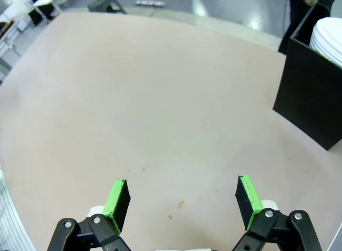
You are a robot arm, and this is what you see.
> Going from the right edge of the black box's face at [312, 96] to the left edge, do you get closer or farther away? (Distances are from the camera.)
farther away
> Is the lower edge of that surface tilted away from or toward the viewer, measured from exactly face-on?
away
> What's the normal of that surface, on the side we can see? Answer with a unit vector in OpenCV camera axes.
[-0.68, 0.72, -0.14]
